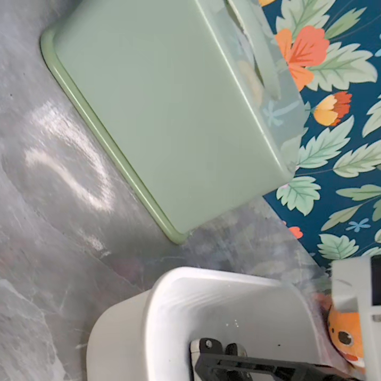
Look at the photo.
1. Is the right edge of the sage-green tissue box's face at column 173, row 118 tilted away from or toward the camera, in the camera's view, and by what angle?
13° toward
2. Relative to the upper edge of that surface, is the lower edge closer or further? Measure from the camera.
Further
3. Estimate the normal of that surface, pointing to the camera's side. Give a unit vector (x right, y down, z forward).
[-0.19, 0.50, -0.85]
